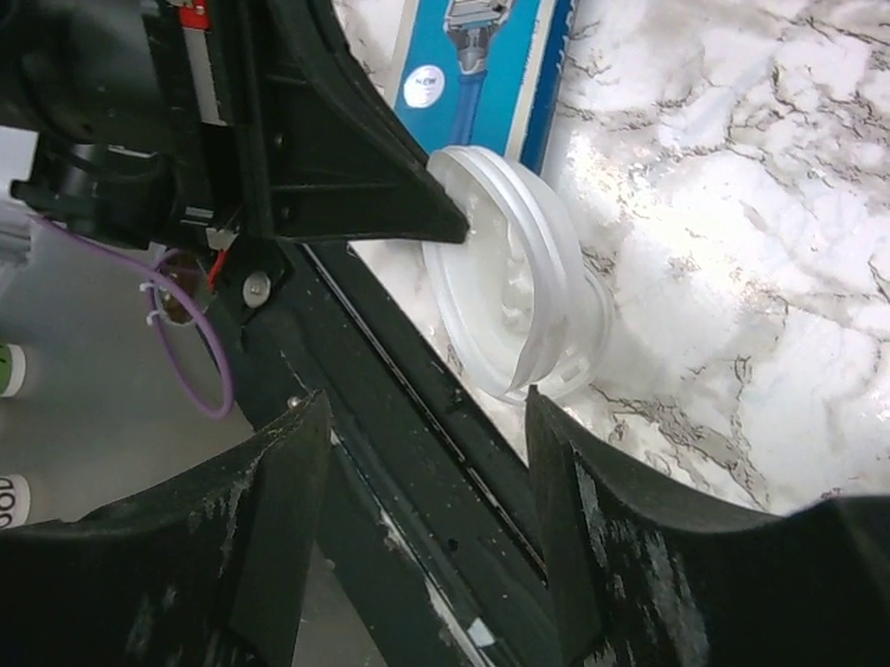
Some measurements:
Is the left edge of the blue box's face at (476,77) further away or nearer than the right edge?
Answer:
Further away.
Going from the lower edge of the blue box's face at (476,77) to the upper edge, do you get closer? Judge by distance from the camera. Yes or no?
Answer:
No.
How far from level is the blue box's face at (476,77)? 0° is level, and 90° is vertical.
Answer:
1 deg.
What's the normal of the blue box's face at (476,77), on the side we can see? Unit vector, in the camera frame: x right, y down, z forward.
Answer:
[-0.50, -0.12, -0.86]
